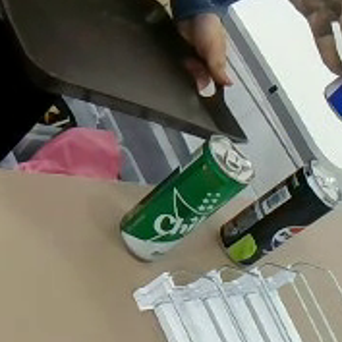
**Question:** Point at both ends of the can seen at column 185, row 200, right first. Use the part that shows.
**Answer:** column 242, row 152 and column 129, row 248

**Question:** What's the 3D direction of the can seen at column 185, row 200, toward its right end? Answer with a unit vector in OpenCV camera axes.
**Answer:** (0.64, -0.58, -0.50)

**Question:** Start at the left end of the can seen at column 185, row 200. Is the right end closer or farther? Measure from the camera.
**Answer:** closer

